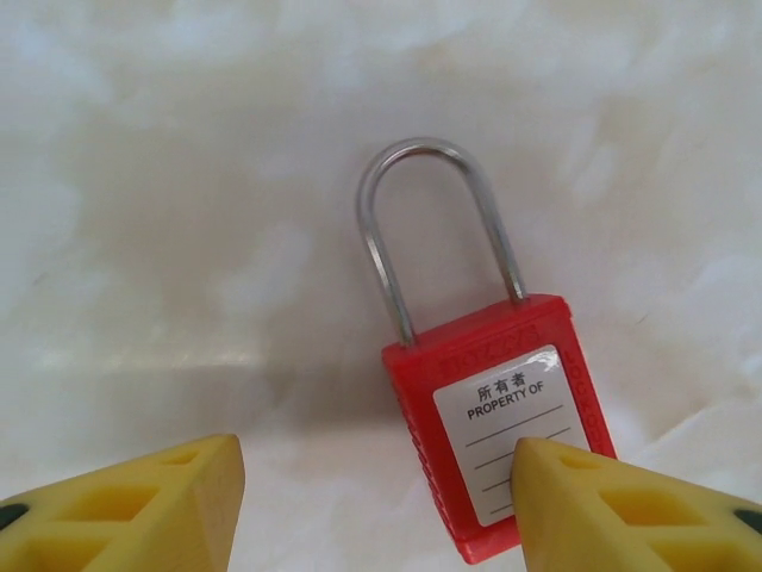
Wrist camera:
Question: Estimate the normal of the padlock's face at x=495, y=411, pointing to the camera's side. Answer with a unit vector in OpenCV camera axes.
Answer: x=0.11, y=0.02, z=-0.99

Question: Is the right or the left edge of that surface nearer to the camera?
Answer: The left edge

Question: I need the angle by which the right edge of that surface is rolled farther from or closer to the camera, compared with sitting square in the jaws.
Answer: Farther from the camera by 6 deg

